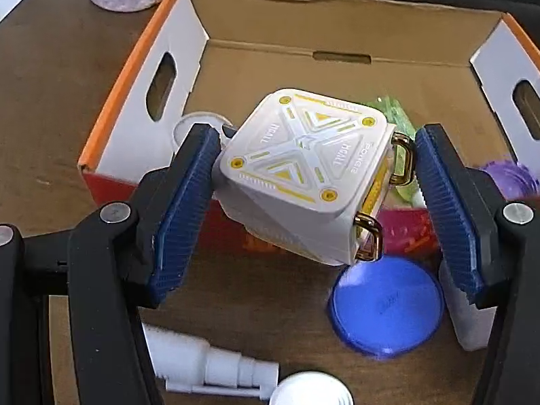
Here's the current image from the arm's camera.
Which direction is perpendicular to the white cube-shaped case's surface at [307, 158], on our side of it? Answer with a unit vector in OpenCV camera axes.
x=-0.14, y=-0.42, z=-0.90
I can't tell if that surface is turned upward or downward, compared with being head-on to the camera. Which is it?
upward
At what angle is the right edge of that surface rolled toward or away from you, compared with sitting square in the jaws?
toward me by 4°
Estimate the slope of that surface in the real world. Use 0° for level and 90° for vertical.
14°
